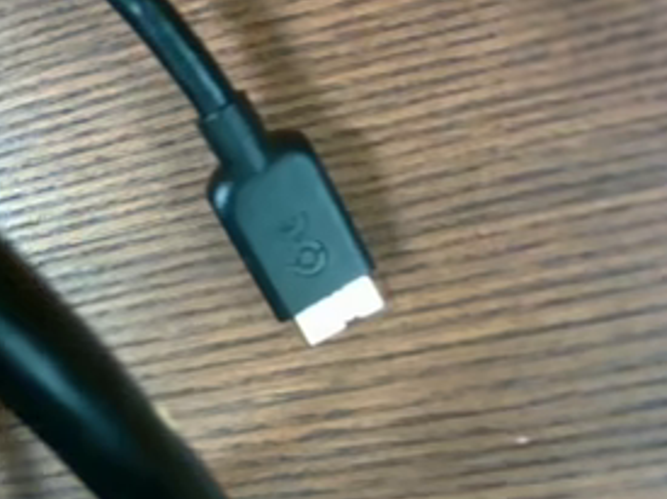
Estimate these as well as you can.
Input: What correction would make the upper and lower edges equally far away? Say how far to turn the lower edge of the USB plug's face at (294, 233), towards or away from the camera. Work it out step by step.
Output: Normal (right, down, forward): x=0.07, y=0.12, z=-0.99
Result: turn it 6° towards the camera
